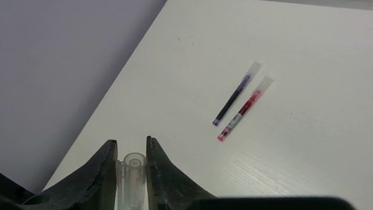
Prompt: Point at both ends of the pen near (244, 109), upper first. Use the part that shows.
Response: (270, 78) and (219, 140)

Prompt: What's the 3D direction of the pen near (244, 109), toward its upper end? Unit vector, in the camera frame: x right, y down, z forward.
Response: x=0.62, y=-0.78, z=0.04

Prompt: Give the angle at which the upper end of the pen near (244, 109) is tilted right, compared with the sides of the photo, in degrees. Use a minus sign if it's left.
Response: 39

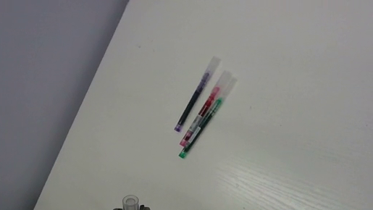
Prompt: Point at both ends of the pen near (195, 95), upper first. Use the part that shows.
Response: (217, 57) and (176, 130)

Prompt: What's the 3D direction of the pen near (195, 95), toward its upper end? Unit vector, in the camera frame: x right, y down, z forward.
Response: x=0.48, y=-0.86, z=0.18

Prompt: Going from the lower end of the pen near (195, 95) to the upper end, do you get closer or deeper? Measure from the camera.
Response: Deeper.

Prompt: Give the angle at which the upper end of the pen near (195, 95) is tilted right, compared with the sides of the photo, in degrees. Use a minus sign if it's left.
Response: 29

